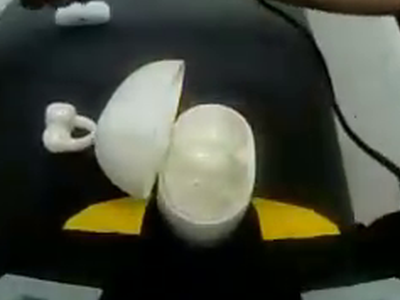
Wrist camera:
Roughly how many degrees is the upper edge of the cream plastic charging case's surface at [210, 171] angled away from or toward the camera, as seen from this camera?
away from the camera by 29°

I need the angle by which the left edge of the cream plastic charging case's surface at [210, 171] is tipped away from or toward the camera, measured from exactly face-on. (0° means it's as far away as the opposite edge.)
toward the camera by 11°

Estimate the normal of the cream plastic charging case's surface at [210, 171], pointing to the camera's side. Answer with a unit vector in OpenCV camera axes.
x=0.15, y=-0.52, z=-0.84

